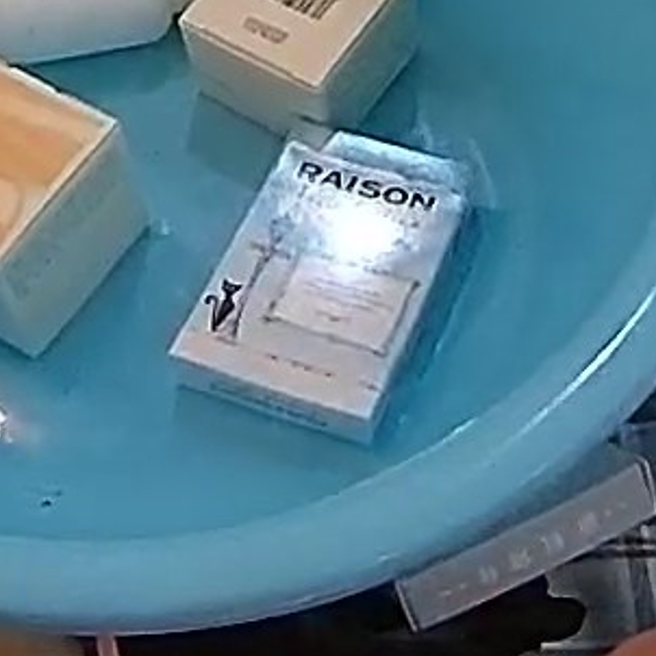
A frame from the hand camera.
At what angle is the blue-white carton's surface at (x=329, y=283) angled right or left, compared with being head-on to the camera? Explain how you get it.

Normal (right, down, forward): x=-0.06, y=-0.41, z=-0.91
Result: 4 deg left

